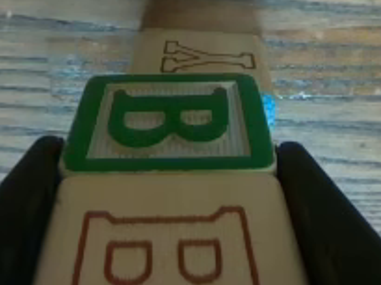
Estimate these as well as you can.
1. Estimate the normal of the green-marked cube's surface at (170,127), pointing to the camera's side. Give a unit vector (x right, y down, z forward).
[0.03, -0.79, -0.61]
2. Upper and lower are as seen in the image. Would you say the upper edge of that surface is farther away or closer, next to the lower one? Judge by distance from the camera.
Farther away.
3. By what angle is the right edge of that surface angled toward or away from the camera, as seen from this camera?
1° away from the camera.
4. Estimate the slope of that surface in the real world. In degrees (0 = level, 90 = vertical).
84°.
